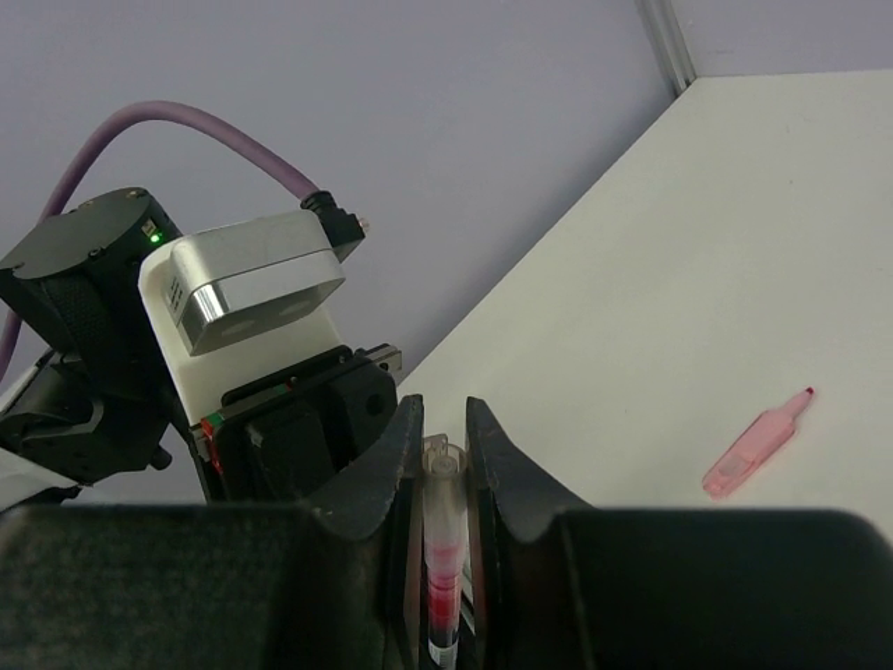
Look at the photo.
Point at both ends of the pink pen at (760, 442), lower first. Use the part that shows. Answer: (709, 494) and (812, 388)
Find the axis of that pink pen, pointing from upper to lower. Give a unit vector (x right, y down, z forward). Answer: (-0.72, 0.70, -0.04)
